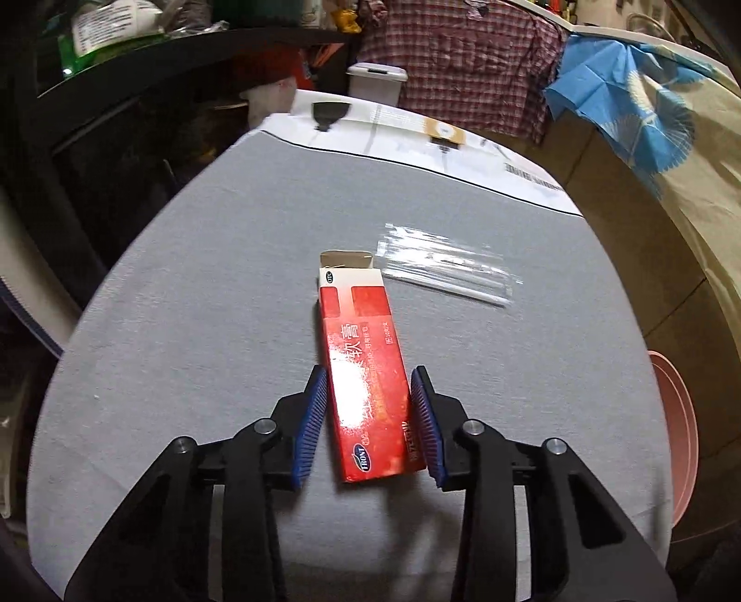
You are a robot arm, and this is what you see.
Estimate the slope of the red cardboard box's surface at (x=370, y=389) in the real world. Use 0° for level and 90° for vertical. 2°
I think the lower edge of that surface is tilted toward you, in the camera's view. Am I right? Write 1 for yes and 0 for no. 1
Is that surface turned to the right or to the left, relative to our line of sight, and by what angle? right by 10°
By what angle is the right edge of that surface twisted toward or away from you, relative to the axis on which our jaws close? away by 9°
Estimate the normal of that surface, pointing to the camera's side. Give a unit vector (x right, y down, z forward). (0.17, -0.55, -0.82)
